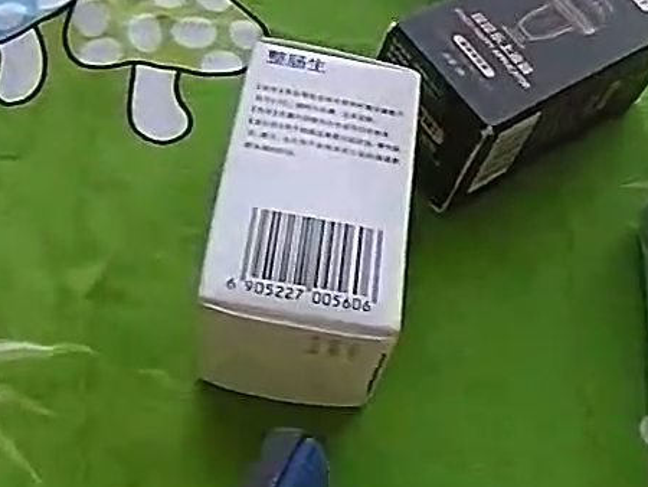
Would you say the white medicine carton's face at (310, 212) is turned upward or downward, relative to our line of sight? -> Up
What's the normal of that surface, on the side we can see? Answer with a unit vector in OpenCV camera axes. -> [0.13, -0.48, -0.87]
